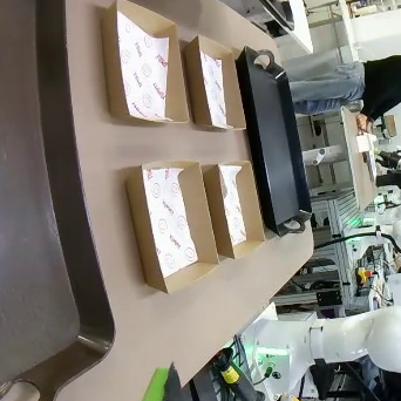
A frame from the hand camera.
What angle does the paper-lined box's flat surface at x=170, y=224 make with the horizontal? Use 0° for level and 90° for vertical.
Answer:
1 deg.
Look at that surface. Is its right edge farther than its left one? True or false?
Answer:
True.
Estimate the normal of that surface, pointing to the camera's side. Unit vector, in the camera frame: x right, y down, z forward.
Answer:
x=0.85, y=-0.16, z=-0.50
